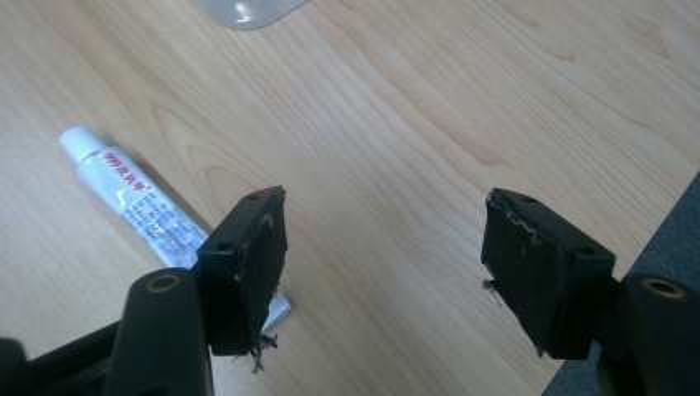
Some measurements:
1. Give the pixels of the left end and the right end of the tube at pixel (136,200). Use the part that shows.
(65,130) and (197,260)
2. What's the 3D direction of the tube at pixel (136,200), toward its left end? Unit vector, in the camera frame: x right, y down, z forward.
x=-0.72, y=-0.70, z=0.00
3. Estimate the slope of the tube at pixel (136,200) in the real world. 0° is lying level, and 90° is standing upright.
4 degrees
